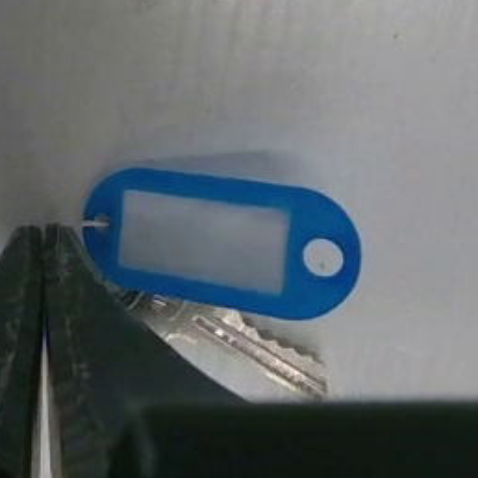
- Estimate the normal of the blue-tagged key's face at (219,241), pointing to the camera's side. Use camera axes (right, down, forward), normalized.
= x=0.16, y=0.43, z=-0.89
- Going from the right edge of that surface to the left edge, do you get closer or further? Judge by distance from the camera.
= Closer.
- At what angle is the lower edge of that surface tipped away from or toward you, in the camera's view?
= 26° away.
